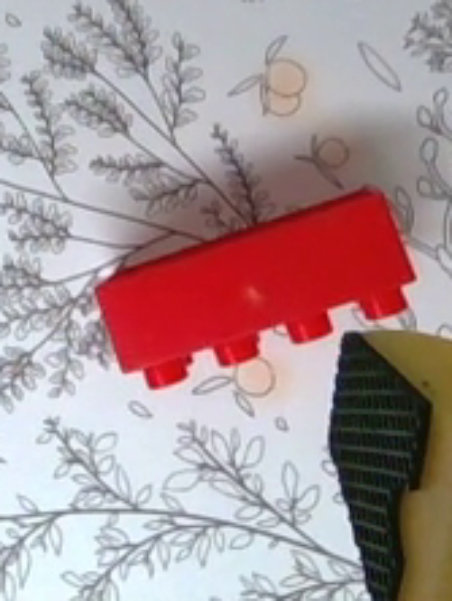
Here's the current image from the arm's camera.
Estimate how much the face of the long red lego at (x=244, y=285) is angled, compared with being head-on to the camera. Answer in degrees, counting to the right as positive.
-1
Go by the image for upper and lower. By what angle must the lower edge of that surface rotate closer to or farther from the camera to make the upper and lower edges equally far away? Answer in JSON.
{"turn": "closer", "degrees": 5}
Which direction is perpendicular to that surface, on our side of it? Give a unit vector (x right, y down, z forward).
x=-0.04, y=0.10, z=-0.99
